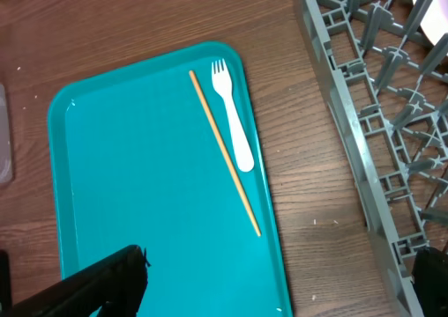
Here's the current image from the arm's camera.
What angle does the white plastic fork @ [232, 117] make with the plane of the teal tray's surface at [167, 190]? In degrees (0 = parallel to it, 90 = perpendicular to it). 0 deg
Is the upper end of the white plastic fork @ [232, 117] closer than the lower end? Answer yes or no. no
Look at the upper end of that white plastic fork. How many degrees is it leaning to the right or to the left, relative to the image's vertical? left by 16 deg
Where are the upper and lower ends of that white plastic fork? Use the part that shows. [216, 60] and [248, 171]
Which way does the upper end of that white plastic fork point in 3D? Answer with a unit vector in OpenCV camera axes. (-0.26, -0.95, 0.20)
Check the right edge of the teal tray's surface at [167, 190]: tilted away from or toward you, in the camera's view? toward
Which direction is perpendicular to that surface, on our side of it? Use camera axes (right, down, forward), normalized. (-0.36, -0.11, -0.93)
